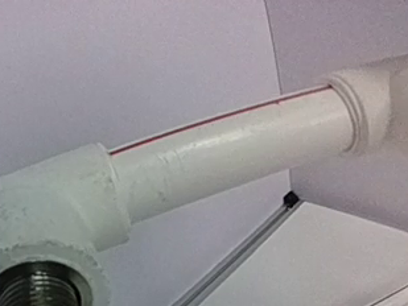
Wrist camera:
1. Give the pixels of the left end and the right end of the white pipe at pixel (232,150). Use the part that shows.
(117,189) and (349,116)
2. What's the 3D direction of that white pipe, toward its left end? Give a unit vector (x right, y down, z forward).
(-0.88, 0.30, -0.37)
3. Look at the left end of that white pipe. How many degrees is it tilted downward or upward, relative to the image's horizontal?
18 degrees downward
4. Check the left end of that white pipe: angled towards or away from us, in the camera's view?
towards us
